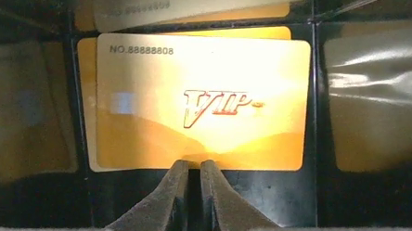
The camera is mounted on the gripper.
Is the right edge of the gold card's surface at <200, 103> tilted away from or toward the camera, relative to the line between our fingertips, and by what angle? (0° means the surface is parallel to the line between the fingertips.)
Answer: Away from the camera by 3 degrees
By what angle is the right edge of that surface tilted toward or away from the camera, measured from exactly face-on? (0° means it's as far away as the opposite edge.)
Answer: Away from the camera by 3 degrees
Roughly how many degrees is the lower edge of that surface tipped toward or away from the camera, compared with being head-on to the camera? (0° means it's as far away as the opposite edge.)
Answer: Away from the camera by 7 degrees
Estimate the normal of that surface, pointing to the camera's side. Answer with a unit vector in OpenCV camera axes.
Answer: [0.07, 0.15, -0.99]
